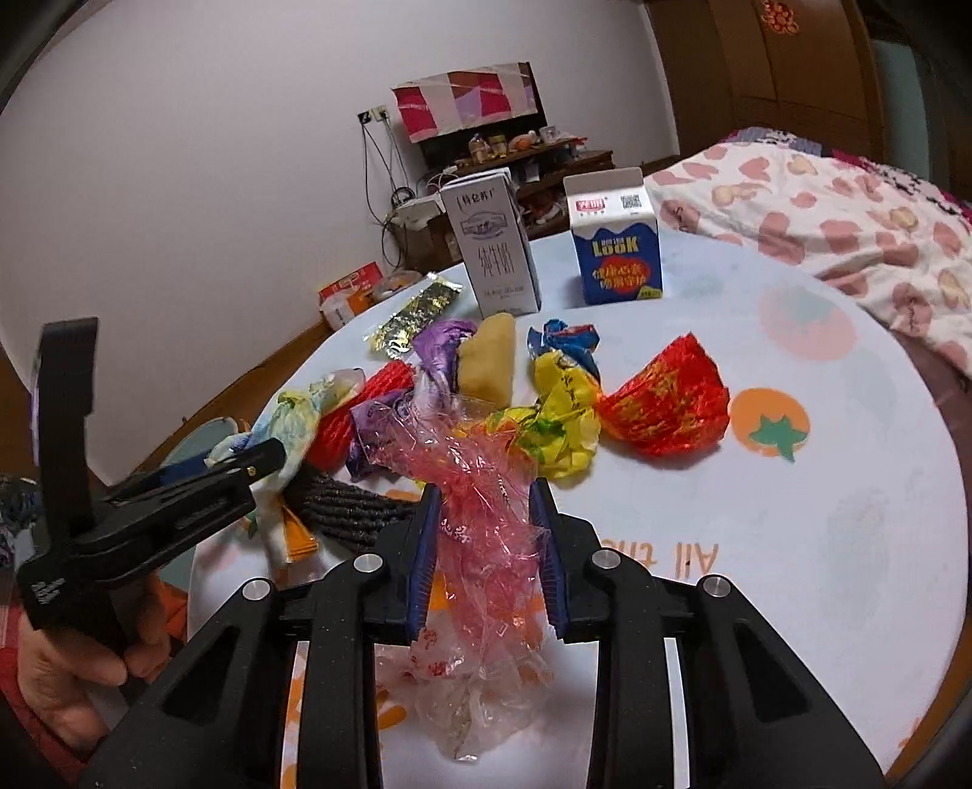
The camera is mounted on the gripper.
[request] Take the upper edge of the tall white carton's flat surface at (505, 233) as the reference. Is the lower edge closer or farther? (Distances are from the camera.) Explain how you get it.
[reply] Normal (right, down, forward): x=-0.16, y=0.68, z=-0.71
Result: Farther
